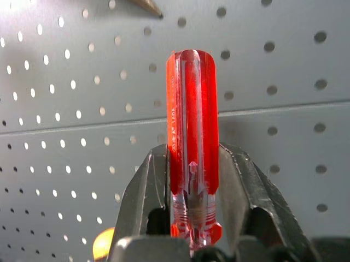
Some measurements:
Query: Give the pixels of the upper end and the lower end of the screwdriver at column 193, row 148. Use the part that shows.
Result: column 190, row 49 and column 196, row 252
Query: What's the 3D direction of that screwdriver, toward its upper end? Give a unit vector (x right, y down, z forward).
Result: (-0.03, -1.00, 0.02)
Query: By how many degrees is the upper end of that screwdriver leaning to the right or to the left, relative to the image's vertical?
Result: 2° to the left
